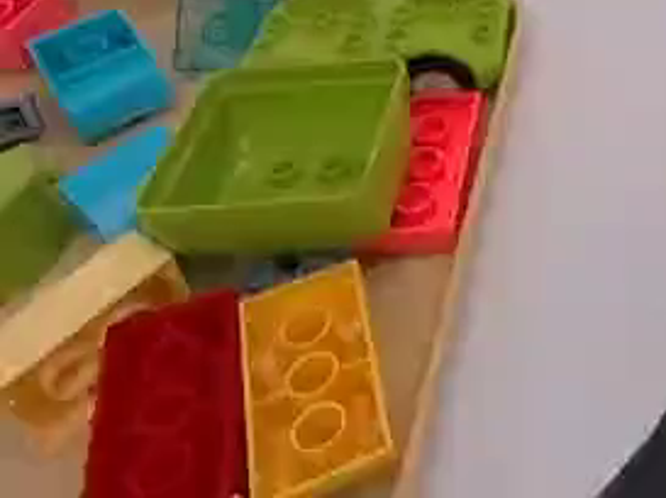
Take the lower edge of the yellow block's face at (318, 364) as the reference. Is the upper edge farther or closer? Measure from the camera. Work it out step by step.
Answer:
Normal (right, down, forward): x=-0.21, y=-0.63, z=-0.75
Result: farther
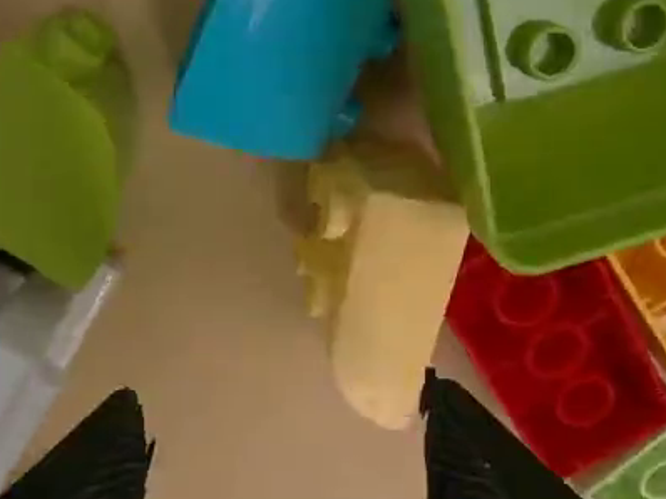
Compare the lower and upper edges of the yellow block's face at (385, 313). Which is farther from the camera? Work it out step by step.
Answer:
Normal (right, down, forward): x=0.12, y=0.47, z=-0.87
Result: the lower edge
